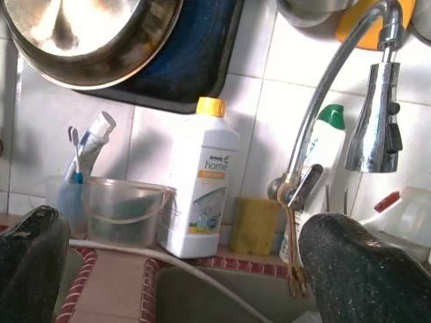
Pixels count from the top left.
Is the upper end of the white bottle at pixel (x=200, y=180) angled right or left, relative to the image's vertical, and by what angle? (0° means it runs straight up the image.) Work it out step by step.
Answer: Ends: upper (x=216, y=98); lower (x=185, y=258)
Result: right by 11 degrees
